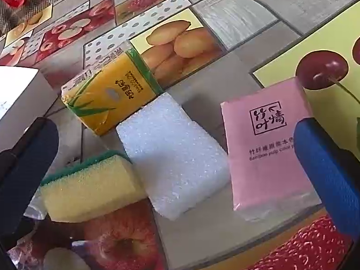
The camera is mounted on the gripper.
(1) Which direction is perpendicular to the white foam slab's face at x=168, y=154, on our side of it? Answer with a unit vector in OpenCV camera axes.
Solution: (-0.45, -0.54, -0.71)
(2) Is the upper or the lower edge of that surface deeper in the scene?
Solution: the upper edge
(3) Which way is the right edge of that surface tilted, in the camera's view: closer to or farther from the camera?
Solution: closer to the camera
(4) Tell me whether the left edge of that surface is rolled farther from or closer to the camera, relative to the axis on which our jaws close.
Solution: farther from the camera
